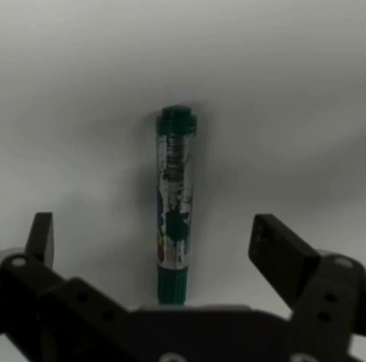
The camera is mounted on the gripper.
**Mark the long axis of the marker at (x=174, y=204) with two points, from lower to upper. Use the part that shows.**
(x=173, y=306) and (x=174, y=105)

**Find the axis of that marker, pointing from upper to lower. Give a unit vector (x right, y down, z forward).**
x=-0.01, y=0.94, z=0.35

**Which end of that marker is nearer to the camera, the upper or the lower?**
The upper end.

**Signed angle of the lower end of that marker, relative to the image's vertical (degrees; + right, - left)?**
0

